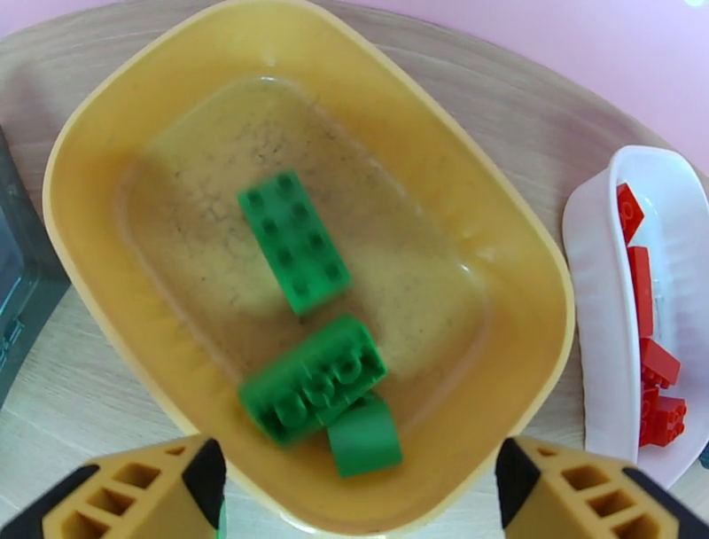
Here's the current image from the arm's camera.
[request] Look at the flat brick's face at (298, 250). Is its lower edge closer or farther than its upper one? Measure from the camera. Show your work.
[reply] Normal (right, down, forward): [0.14, -0.12, -0.98]
Result: closer
